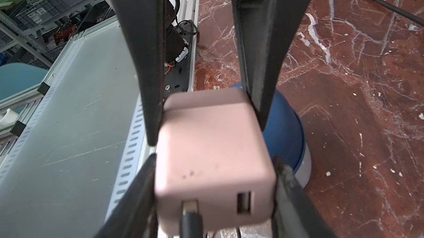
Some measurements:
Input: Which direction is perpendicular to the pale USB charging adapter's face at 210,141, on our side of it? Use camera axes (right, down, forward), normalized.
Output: (-0.01, -0.71, -0.70)
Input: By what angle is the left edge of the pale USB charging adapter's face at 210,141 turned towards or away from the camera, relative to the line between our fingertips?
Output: 1 degree away from the camera
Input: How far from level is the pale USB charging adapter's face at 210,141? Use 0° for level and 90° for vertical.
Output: 29 degrees
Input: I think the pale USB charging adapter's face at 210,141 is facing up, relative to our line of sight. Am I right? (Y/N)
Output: Y
